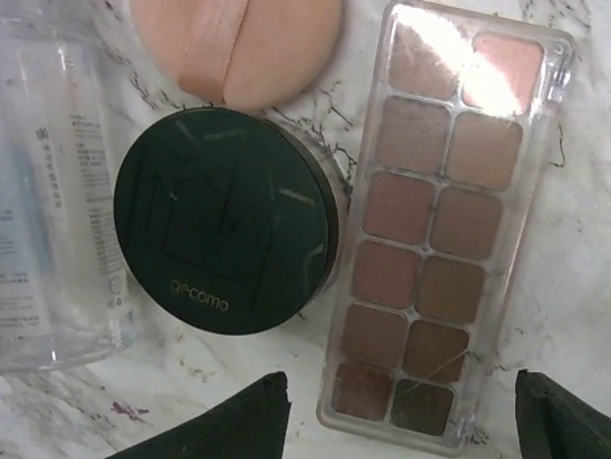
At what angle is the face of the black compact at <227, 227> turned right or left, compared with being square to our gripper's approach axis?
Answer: 6 degrees left
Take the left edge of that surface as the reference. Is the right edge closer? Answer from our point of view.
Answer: yes
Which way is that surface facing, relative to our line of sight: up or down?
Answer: down
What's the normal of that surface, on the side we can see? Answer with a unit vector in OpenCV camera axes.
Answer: (-0.31, 0.14, -0.94)
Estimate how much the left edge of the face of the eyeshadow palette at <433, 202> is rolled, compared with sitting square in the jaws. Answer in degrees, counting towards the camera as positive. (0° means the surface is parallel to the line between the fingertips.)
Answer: -5
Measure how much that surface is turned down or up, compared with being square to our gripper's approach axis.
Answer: 35 degrees up
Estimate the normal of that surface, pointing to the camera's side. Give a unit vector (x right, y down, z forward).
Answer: (-0.31, 0.10, -0.94)
